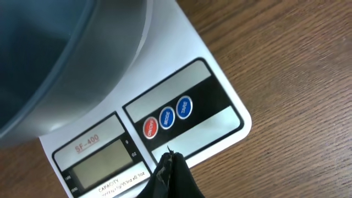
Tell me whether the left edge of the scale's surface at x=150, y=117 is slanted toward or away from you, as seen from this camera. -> away
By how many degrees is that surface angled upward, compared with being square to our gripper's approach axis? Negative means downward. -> 25
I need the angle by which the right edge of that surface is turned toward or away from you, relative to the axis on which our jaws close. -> toward by 10°
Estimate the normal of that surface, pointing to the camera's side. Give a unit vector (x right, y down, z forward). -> [-0.18, 0.01, -0.98]
